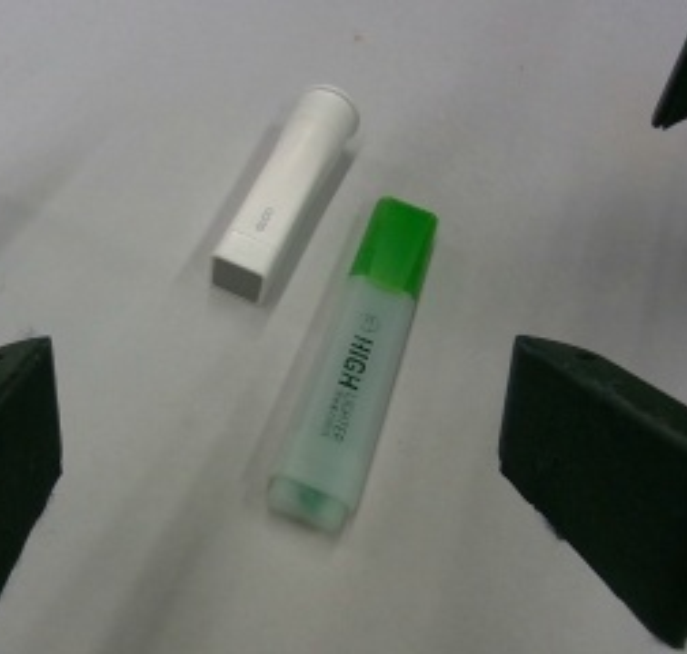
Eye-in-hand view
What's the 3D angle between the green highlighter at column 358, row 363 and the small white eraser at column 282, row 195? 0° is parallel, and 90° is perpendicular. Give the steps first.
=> Ends: upper column 410, row 203; lower column 305, row 522
Axis, lower to upper (right, down, forward): (0.28, -0.79, 0.55)
Other ends: upper column 338, row 89; lower column 229, row 293
Other axis, lower to upper: (0.32, -0.80, 0.51)
Result: 4°
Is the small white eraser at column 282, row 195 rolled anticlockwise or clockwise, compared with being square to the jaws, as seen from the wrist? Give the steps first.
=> Ends: upper column 338, row 89; lower column 229, row 293
Axis, lower to upper (right, down, forward): (0.32, -0.80, 0.51)
Fingers: (-0.17, -0.32, 0.93)
Result: clockwise
